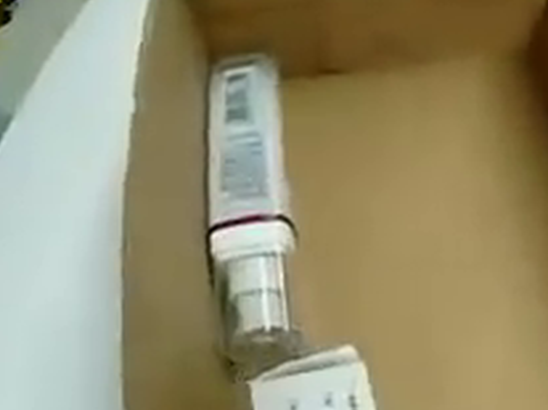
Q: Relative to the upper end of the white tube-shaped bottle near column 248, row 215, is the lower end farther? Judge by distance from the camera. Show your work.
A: Ends: lower column 259, row 373; upper column 246, row 57
Axis, upper to lower (right, down, forward): [0.06, 0.89, -0.45]
Result: no
